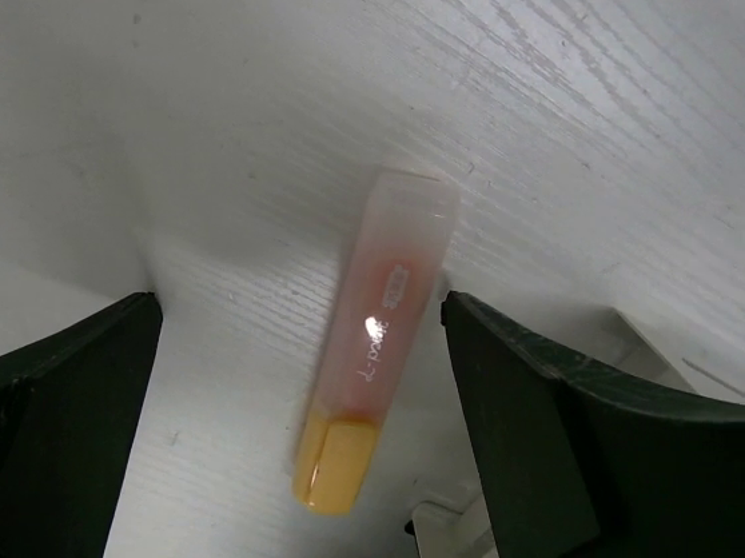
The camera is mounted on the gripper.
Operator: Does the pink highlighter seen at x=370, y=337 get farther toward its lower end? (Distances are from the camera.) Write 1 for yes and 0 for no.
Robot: 1
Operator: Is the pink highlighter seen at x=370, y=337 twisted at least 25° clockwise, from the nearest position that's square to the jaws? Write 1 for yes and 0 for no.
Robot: 0
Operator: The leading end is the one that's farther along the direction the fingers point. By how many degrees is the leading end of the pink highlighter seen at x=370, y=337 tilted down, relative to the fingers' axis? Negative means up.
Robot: -59
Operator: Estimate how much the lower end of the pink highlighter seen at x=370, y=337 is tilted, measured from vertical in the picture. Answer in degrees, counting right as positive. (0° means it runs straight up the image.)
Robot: -17
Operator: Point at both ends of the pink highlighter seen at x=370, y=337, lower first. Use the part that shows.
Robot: x=316, y=512 and x=420, y=175
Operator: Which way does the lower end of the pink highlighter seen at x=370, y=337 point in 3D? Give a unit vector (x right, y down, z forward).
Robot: (-0.27, 0.89, 0.36)
